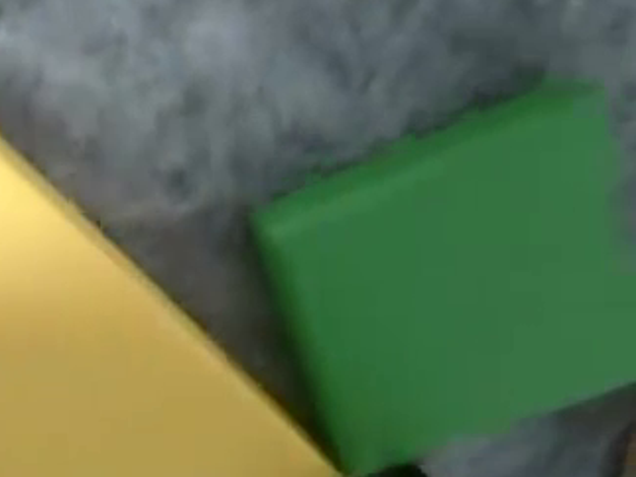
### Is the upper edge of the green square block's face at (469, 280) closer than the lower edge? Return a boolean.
true

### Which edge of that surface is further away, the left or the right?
right

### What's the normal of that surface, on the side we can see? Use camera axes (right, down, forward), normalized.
x=0.28, y=0.32, z=-0.91

